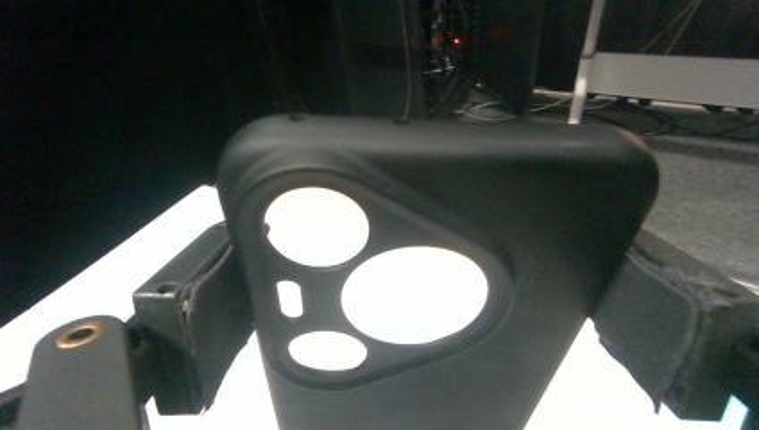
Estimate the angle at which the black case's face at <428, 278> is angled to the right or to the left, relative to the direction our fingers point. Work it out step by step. Normal (right, down, forward): x=0.02, y=0.47, z=-0.88
Fingers: x=-0.01, y=-0.31, z=0.95
Result: 1 degree to the right
